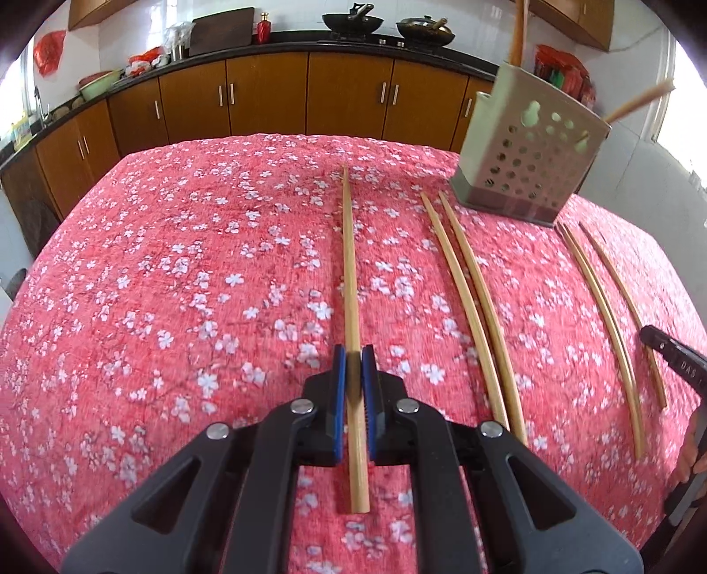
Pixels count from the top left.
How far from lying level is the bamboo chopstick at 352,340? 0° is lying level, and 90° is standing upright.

1°.

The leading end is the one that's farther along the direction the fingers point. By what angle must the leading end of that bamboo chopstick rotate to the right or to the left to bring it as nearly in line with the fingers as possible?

Turn it 2° to the right.

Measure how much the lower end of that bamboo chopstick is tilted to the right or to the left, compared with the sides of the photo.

2° to the right.

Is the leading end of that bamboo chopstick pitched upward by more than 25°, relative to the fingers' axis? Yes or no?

Yes.

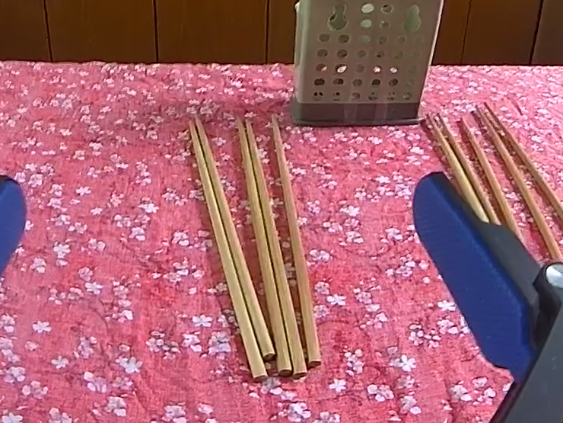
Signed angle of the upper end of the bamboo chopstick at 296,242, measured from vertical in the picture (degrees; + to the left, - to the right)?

10

